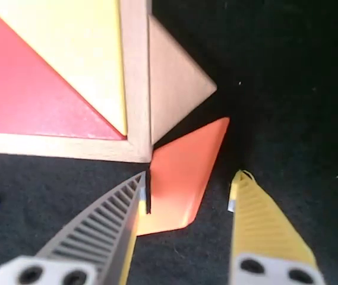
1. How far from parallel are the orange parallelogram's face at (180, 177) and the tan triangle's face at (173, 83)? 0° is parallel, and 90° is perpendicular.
6°.
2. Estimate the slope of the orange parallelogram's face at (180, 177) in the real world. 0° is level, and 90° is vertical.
3°.
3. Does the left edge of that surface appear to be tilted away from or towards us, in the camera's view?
Away.
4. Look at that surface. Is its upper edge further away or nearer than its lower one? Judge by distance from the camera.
Nearer.
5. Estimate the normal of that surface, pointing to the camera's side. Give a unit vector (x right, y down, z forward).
x=-0.18, y=0.36, z=-0.92
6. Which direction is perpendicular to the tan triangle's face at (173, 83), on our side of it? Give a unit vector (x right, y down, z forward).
x=-0.09, y=0.41, z=-0.91
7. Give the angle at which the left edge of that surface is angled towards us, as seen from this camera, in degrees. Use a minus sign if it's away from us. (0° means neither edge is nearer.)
-5
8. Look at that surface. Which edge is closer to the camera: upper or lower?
Upper.
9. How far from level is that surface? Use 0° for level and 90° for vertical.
3°.
